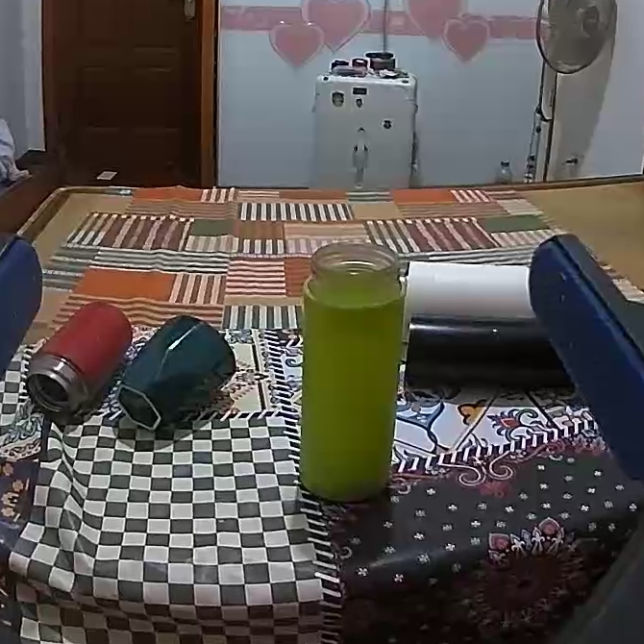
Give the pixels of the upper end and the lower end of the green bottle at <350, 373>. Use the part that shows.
<357, 242> and <340, 501>

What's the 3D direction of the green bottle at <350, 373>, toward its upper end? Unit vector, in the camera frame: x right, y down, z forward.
(0.03, -0.91, -0.42)

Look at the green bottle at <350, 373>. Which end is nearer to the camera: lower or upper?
Upper

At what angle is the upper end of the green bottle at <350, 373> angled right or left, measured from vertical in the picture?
4° right

